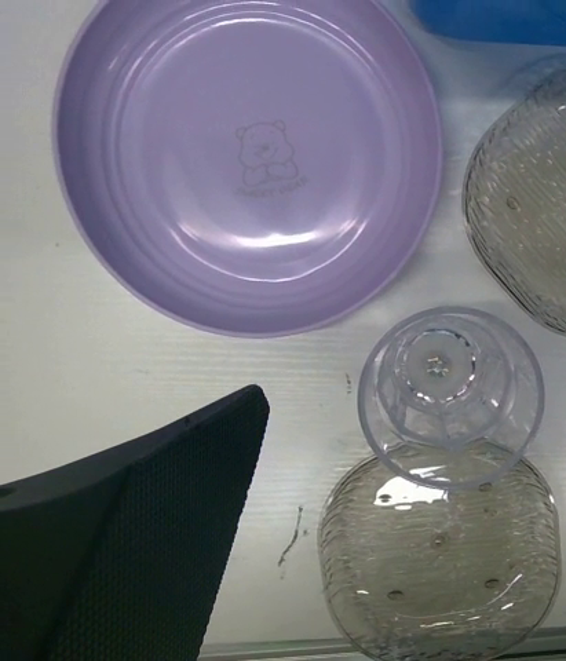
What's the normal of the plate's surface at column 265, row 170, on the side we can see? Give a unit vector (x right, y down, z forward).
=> (-0.19, 0.12, -0.97)
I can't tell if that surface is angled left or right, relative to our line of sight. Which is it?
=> left
